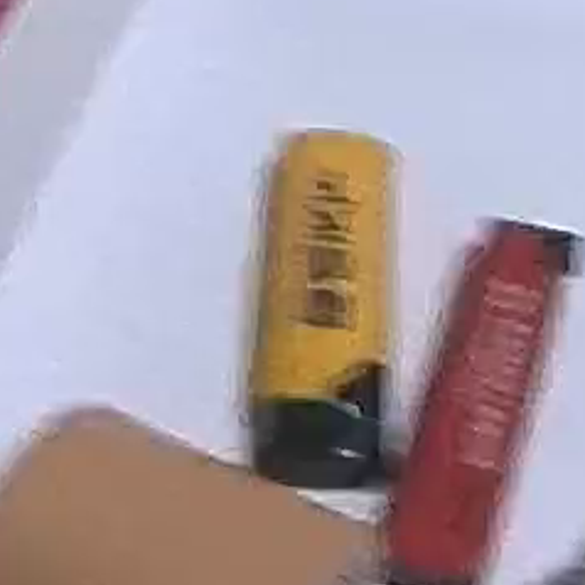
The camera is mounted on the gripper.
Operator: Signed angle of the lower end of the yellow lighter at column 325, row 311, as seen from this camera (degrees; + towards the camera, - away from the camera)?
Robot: 34
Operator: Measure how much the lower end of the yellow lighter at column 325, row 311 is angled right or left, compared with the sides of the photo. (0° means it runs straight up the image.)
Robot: left by 3 degrees
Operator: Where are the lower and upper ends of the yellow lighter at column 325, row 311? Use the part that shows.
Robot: column 316, row 491 and column 335, row 131
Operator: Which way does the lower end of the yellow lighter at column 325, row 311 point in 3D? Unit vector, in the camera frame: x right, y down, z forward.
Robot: x=-0.07, y=0.82, z=-0.56
